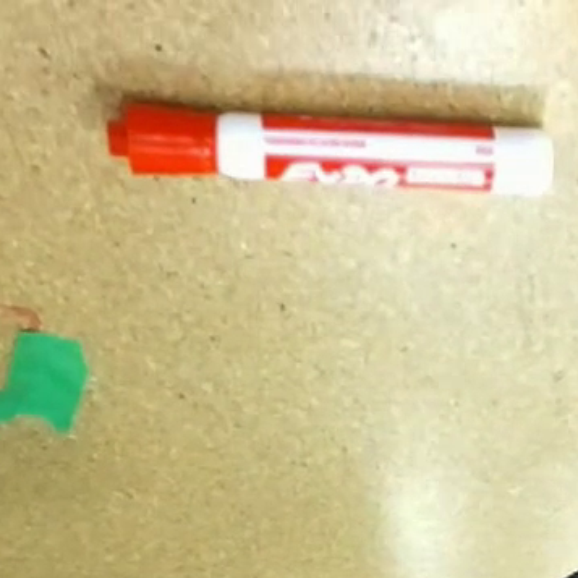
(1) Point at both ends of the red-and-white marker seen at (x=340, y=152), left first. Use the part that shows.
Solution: (x=108, y=138) and (x=553, y=165)
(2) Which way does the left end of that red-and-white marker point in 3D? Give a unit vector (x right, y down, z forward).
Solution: x=-1.00, y=0.00, z=-0.01
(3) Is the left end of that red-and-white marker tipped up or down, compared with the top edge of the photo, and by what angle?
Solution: up by 3 deg
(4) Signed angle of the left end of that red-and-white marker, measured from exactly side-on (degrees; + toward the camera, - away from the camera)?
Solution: 3
